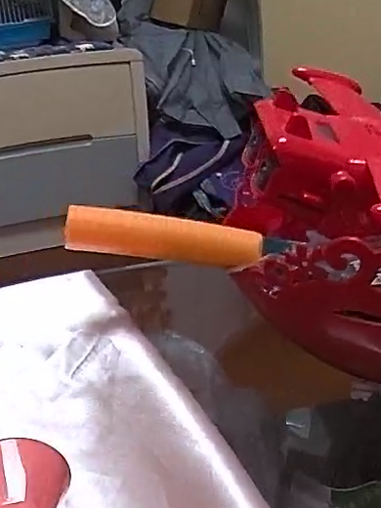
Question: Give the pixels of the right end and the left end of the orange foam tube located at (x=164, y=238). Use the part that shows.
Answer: (x=262, y=254) and (x=65, y=227)

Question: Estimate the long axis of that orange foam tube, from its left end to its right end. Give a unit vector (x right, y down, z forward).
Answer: (0.97, 0.12, 0.19)

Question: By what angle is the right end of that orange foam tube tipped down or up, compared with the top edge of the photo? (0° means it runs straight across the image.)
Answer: down by 8 degrees

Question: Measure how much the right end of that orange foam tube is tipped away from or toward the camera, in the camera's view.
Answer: away by 9 degrees

